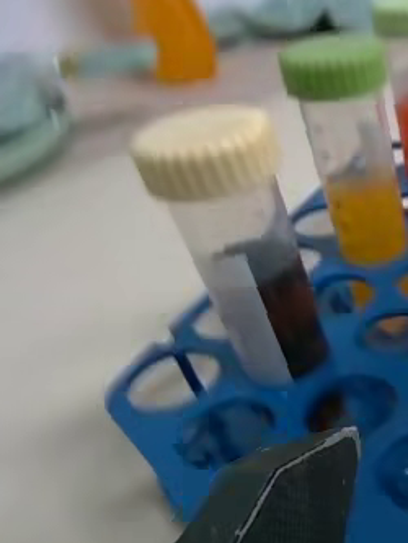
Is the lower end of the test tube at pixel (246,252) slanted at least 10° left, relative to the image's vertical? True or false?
False.
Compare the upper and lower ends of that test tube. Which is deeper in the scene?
The lower end.
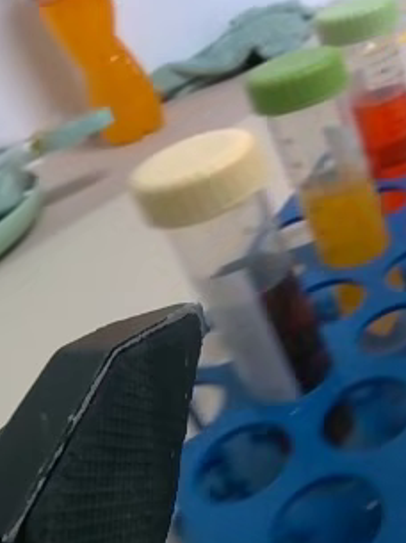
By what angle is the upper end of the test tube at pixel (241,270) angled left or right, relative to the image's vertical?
24° left.
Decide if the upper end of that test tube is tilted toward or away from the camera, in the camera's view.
Toward the camera.
